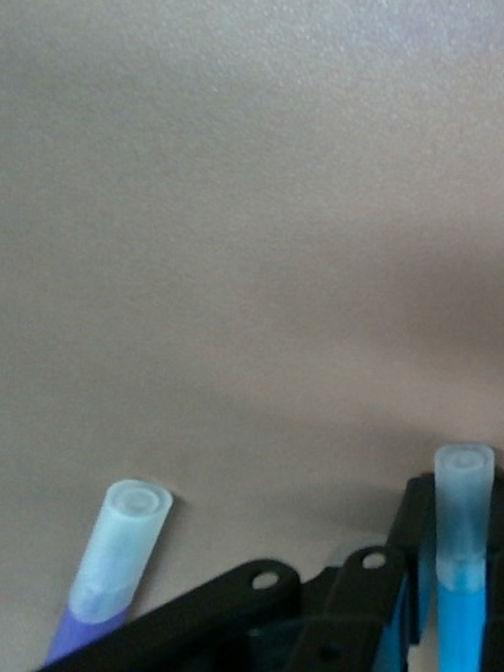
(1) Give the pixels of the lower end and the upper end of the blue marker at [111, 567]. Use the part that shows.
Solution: [70, 665] and [145, 482]
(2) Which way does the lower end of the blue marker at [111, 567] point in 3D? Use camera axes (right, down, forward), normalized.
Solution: [-0.33, 0.90, 0.30]
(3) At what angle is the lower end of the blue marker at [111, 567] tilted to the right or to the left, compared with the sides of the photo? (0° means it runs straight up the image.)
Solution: 22 degrees left
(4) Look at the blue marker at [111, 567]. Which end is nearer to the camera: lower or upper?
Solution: upper
